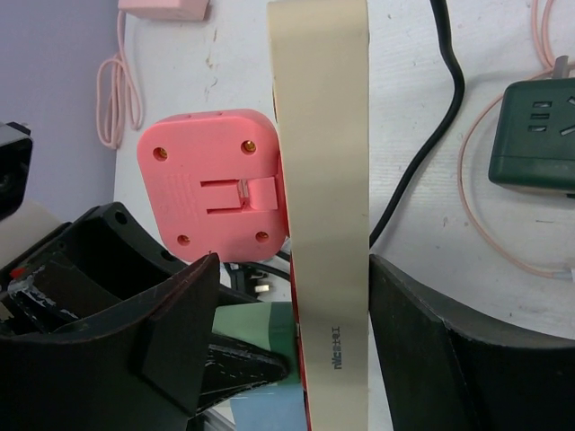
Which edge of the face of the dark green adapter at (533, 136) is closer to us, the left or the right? Right.
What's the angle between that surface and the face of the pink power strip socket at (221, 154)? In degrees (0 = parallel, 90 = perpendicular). 48 degrees.
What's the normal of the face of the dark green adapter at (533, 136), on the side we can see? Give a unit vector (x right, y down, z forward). (-0.71, -0.06, -0.70)
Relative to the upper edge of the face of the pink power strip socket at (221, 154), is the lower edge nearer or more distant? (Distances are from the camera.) More distant.
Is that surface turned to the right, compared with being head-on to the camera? No.
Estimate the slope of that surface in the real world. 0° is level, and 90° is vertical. 45 degrees.
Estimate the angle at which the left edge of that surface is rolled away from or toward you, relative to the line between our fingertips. 5 degrees away.
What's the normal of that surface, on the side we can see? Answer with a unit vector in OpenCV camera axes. (-0.10, 0.43, -0.90)
